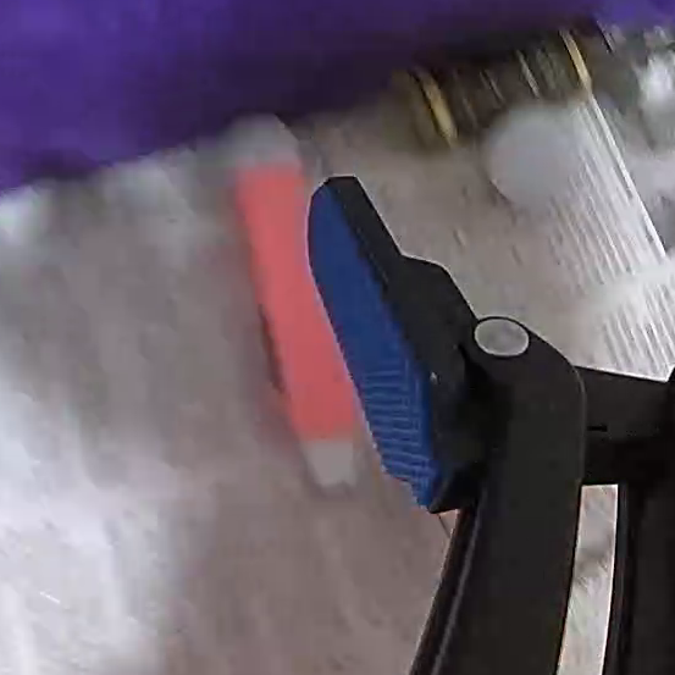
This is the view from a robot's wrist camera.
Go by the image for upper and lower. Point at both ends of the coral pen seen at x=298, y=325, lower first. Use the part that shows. x=339, y=486 and x=254, y=162
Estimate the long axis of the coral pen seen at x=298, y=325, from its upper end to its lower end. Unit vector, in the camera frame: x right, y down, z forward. (0.28, 0.96, -0.05)
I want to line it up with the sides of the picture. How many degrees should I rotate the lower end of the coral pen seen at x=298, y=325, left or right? turn it left by 15°
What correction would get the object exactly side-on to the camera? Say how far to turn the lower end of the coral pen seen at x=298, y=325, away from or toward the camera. turn it away from the camera by 5°
